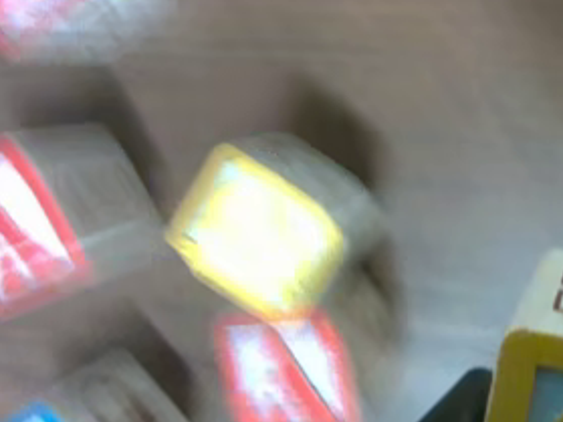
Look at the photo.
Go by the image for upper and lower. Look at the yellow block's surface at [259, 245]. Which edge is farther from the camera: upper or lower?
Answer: the lower edge
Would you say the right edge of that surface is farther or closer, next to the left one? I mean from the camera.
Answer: closer
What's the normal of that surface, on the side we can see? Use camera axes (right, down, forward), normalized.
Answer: x=-0.42, y=0.22, z=-0.88
